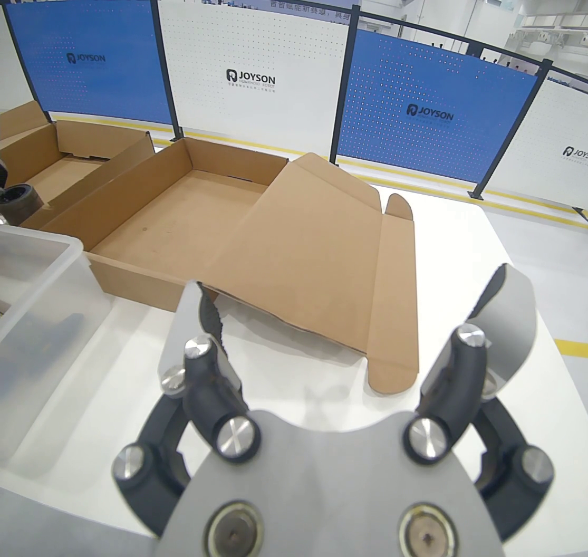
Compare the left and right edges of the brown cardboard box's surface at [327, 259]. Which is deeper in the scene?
The right edge.
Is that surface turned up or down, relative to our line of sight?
Up.
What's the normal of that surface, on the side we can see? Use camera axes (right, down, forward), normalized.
[0.30, -0.56, -0.77]
